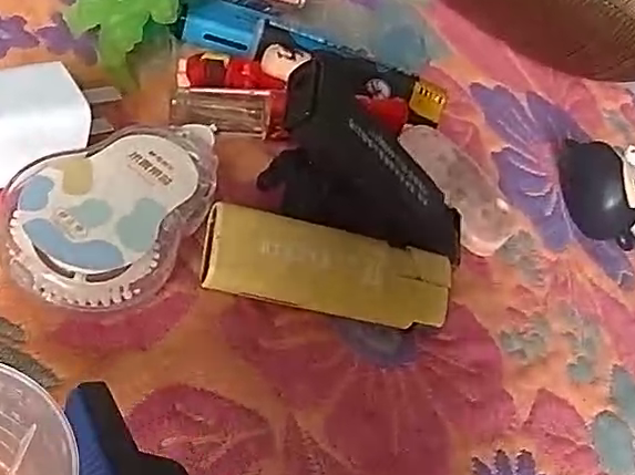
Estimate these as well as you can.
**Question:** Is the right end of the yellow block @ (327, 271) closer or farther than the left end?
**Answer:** Farther.

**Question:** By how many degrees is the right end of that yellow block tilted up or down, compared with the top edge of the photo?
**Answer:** Down by 13°.

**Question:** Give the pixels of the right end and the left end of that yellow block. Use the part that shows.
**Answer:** (449, 300) and (203, 243)

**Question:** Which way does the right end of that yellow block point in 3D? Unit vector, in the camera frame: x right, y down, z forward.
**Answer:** (0.90, 0.21, 0.38)

